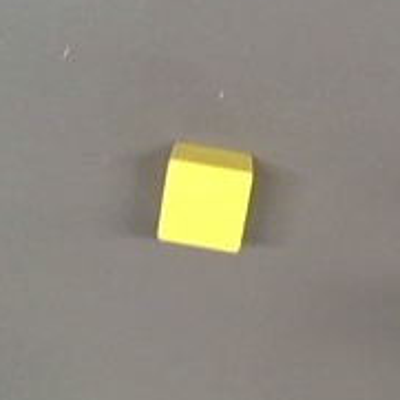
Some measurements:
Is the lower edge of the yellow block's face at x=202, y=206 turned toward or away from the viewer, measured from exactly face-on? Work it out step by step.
Normal (right, down, forward): x=-0.05, y=0.27, z=-0.96
Result: away from the viewer
